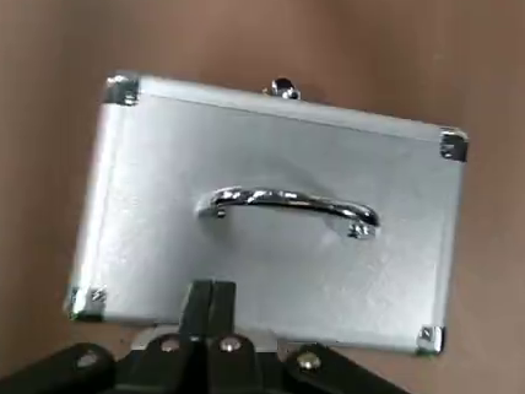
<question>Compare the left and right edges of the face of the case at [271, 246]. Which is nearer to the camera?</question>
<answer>Left.</answer>
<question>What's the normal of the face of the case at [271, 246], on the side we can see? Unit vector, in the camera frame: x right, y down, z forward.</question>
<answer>(0.16, 0.04, -0.99)</answer>
